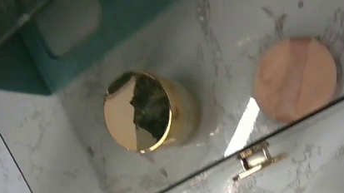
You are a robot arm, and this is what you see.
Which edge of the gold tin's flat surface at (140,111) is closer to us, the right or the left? Right
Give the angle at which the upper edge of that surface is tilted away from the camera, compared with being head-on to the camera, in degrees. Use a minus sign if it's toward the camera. 2
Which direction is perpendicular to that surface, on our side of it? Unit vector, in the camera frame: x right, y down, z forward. x=-0.47, y=-0.08, z=-0.88
